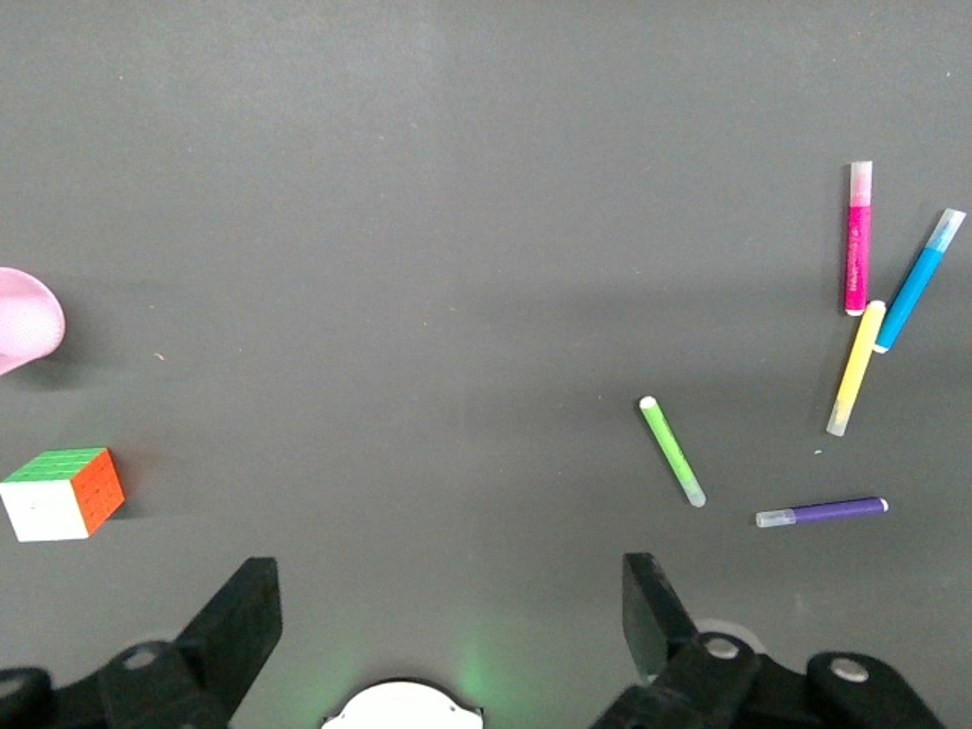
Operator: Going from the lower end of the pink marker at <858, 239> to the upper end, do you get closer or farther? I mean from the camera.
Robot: Closer
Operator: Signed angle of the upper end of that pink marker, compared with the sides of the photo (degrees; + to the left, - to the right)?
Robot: -2
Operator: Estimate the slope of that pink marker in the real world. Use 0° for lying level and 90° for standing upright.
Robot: 0 degrees
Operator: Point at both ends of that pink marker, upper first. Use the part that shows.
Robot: <861, 161> and <855, 315>
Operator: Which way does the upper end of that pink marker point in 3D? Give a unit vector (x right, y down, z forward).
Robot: [-0.18, -0.93, -0.33]
